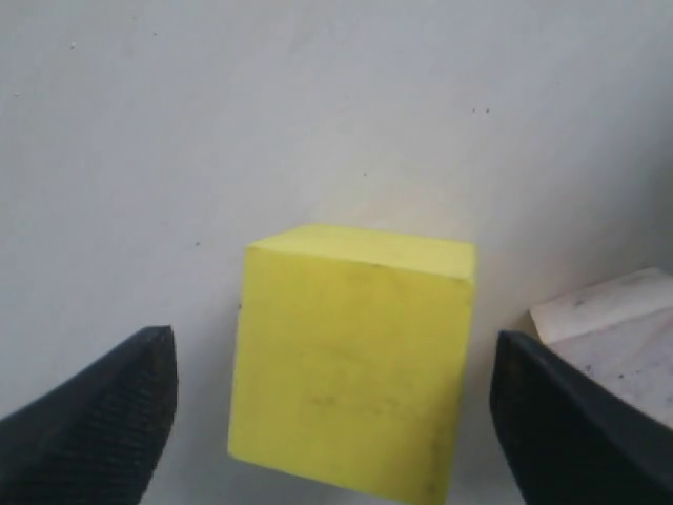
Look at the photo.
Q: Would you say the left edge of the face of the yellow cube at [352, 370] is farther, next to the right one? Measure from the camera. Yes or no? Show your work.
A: Normal (right, down, forward): [-0.25, 0.15, -0.96]
Result: yes
